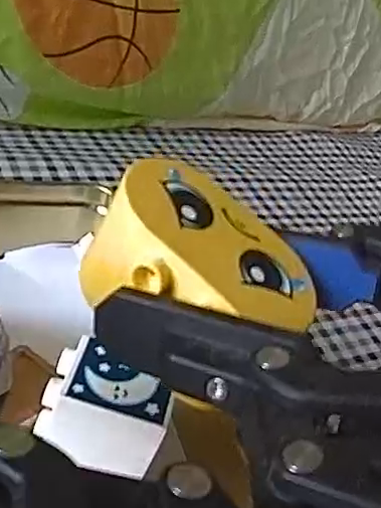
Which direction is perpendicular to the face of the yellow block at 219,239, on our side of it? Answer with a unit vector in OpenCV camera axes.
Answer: x=0.47, y=-0.67, z=-0.58
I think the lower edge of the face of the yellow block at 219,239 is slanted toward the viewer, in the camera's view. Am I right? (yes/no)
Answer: yes
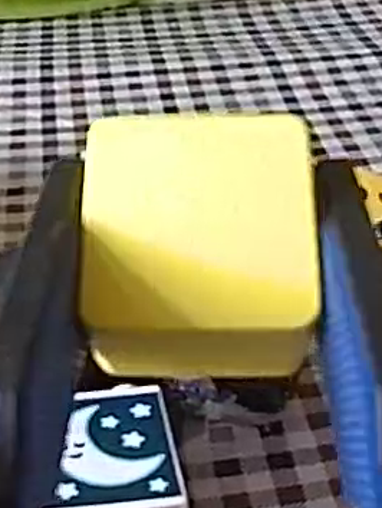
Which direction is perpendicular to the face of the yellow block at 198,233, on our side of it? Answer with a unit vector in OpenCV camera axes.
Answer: x=-0.04, y=-0.26, z=-0.97
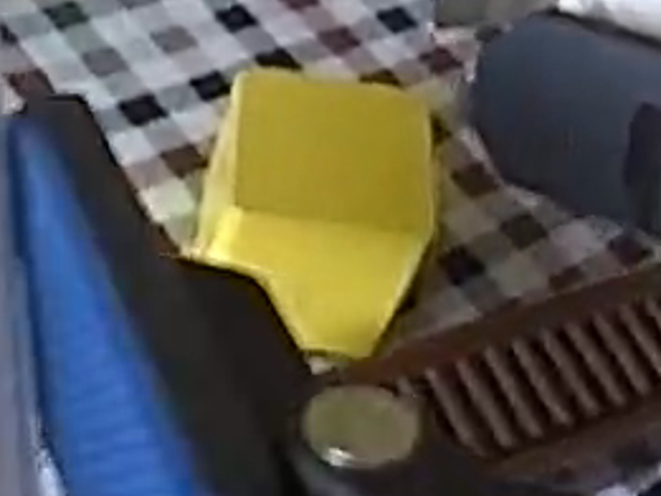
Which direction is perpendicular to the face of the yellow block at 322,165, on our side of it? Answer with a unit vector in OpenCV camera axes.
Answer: x=0.25, y=-0.63, z=-0.73
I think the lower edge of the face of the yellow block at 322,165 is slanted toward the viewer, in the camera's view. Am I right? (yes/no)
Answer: yes
